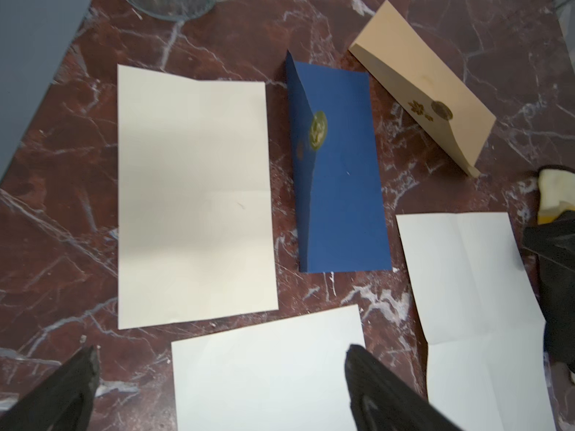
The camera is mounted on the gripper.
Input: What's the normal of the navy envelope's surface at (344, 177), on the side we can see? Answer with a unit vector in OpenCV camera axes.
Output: x=0.47, y=-0.17, z=-0.87
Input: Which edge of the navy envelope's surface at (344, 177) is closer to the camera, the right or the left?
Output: left
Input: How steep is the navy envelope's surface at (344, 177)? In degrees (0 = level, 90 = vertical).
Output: 1°
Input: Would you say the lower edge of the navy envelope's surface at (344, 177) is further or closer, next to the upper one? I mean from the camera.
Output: closer
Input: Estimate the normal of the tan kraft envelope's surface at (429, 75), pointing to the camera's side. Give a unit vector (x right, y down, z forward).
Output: x=0.48, y=-0.17, z=-0.86
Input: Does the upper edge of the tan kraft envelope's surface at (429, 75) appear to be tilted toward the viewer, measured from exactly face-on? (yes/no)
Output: no
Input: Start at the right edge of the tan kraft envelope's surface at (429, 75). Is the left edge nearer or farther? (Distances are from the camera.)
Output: nearer
